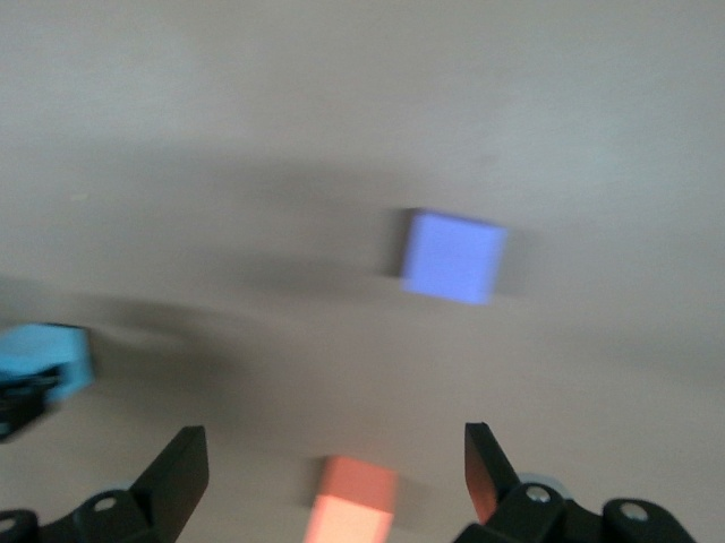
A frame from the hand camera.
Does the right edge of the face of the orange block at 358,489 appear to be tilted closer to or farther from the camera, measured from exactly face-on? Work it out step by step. Normal (right, down, forward): [0.24, -0.94, -0.25]
Result: farther
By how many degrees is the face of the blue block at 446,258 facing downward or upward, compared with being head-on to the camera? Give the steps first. Normal (right, down, forward): [-0.12, 0.25, -0.96]
Result: down by 13°
